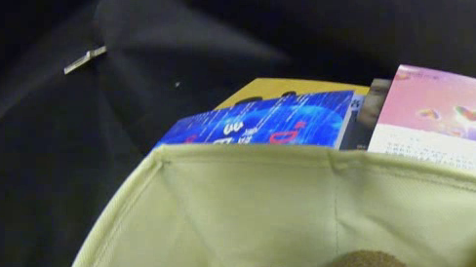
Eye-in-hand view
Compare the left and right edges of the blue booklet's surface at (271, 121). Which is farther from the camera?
Left.
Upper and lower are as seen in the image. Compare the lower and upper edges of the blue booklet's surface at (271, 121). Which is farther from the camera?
Upper.
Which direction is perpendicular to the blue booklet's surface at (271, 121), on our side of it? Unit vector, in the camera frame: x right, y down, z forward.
[-0.37, -0.79, -0.49]
